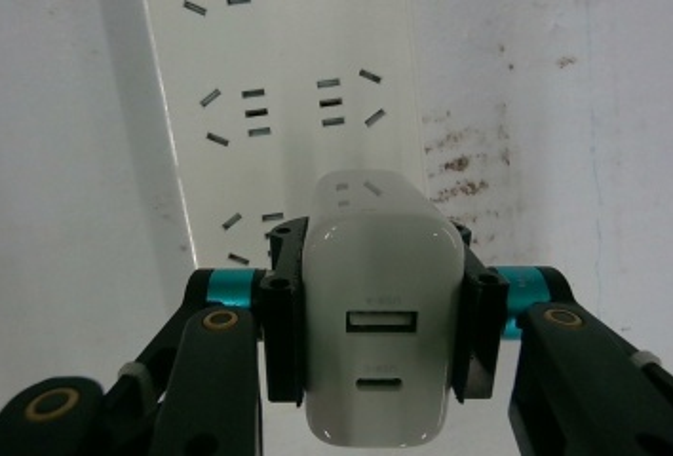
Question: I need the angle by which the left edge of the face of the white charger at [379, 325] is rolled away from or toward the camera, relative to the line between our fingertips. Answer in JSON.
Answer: {"direction": "none", "degrees": 0}

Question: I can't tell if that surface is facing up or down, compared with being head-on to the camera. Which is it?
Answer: down

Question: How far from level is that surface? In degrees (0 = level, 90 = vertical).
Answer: 7°

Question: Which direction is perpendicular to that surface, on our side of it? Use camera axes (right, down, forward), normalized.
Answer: [0.04, 0.28, -0.96]

